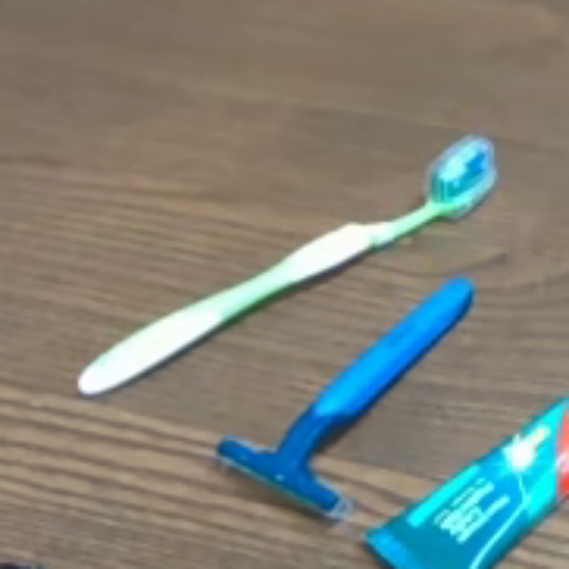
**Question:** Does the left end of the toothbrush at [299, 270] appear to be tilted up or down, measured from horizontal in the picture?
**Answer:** Down.

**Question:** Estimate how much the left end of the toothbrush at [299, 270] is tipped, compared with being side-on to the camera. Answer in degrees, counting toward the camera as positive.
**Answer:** 31

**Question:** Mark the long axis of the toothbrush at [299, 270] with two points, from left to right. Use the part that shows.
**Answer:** [75, 381] and [505, 168]

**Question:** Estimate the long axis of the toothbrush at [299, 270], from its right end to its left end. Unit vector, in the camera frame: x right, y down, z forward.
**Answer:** [-0.78, 0.40, -0.47]

